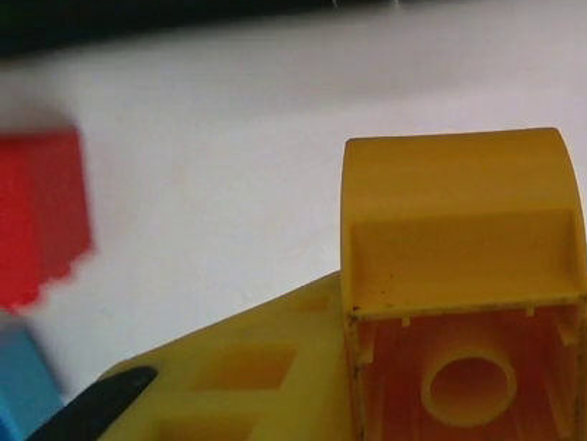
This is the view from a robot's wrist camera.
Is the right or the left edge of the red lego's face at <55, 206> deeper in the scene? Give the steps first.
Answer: Normal (right, down, forward): (0.99, -0.09, -0.12)
Result: the right edge
